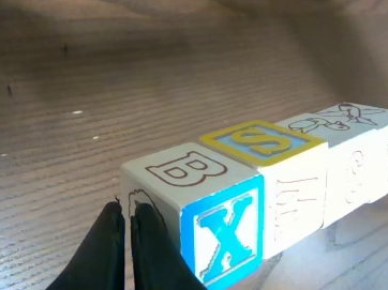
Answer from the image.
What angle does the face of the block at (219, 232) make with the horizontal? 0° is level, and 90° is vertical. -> 15 degrees
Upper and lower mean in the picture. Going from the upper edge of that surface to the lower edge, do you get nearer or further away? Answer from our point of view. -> Further away
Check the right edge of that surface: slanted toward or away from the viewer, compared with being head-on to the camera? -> Away
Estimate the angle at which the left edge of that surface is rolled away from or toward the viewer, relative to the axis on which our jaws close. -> Toward by 30 degrees
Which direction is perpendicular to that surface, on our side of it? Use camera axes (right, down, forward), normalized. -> [0.64, 0.27, -0.72]
